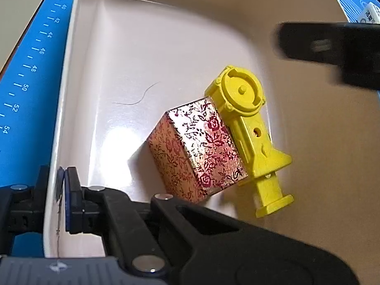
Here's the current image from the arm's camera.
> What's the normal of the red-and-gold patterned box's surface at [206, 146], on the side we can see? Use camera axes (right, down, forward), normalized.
x=0.36, y=-0.33, z=-0.87
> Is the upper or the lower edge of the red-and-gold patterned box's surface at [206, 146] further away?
the upper edge
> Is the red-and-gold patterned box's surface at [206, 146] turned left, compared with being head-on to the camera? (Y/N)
N
